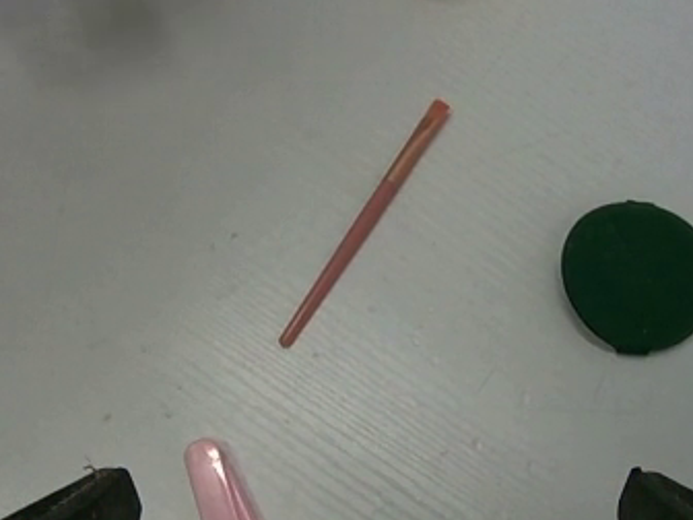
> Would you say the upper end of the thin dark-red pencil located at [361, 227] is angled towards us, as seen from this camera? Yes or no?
no
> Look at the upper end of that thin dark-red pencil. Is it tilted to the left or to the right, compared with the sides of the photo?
right
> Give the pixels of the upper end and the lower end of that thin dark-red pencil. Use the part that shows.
[444, 103] and [282, 346]
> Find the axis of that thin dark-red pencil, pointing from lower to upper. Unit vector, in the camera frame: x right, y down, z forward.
(0.54, -0.80, 0.28)
